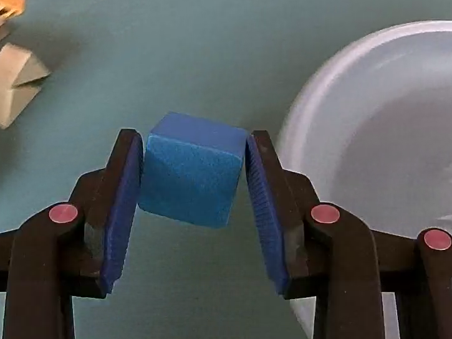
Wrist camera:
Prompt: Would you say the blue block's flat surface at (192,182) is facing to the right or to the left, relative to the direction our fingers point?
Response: To the left.

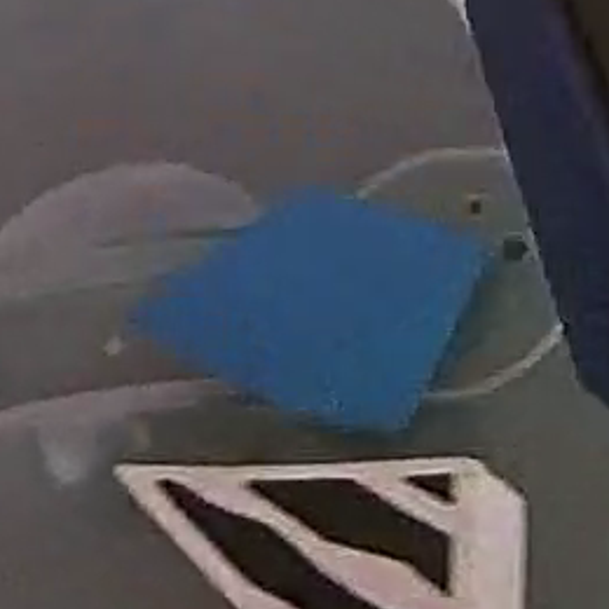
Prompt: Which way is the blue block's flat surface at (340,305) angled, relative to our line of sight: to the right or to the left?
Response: To the right.

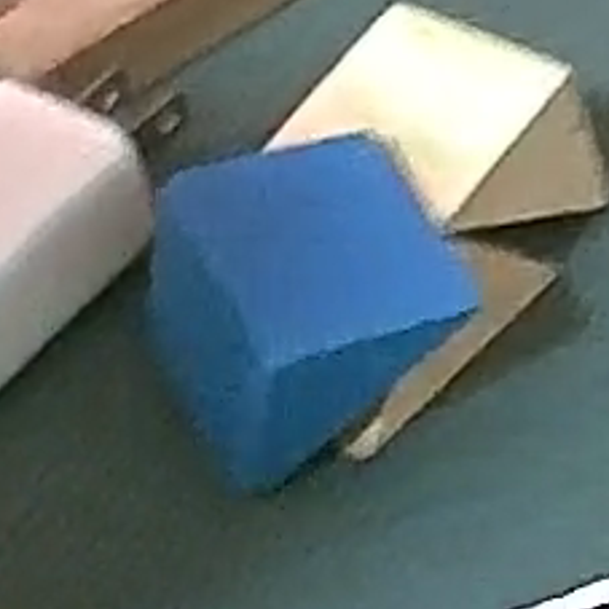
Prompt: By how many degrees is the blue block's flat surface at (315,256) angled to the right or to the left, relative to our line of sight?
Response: To the right by 12 deg.

